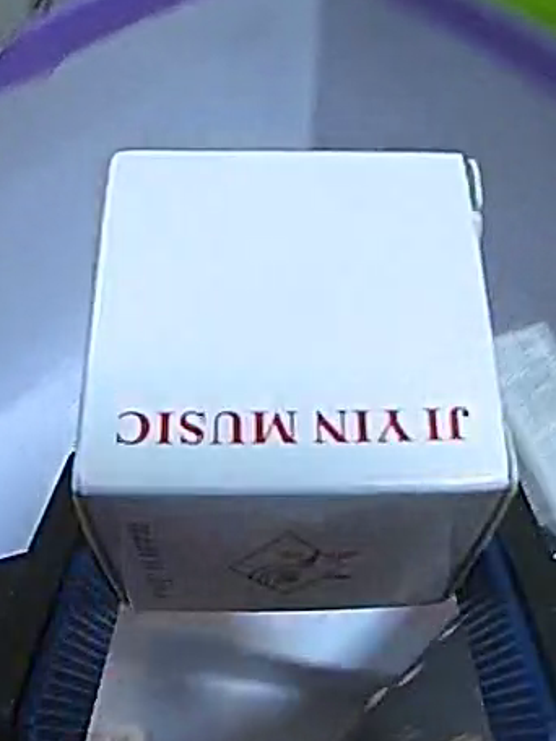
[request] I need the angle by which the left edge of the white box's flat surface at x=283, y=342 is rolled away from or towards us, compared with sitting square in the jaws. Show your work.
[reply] Normal (right, down, forward): [-0.01, -0.48, -0.88]
Line between the fingertips: [1.00, 0.00, 0.01]
Result: 1 degree away
